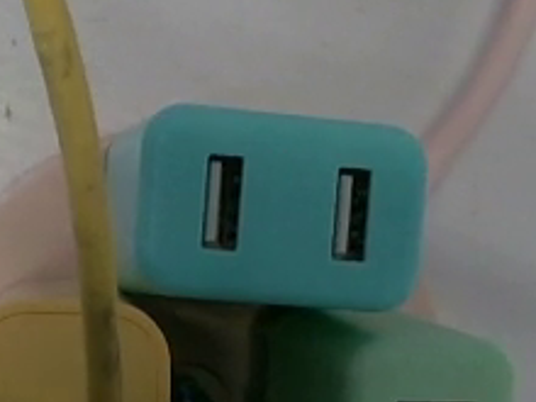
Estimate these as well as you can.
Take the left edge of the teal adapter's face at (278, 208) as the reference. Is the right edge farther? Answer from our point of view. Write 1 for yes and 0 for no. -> 1
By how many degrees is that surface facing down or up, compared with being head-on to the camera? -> 2° down
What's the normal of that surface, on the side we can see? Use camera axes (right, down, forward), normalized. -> x=0.26, y=0.02, z=-0.97
